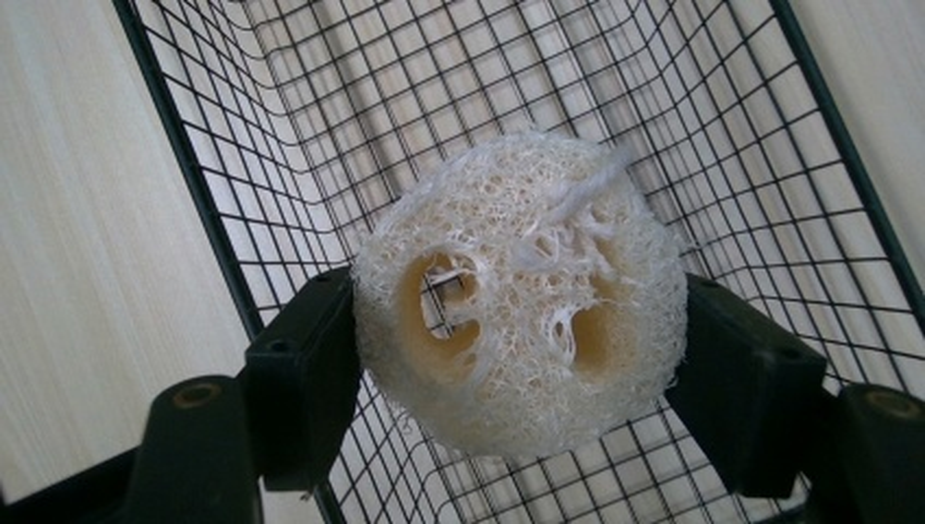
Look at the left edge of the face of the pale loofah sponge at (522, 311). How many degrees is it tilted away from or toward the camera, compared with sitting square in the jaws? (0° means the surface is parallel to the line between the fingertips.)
Away from the camera by 3 deg
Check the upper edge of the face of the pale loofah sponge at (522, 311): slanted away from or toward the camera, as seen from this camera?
Toward the camera
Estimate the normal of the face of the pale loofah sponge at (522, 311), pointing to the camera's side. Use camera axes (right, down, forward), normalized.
[-0.04, 0.15, -0.99]
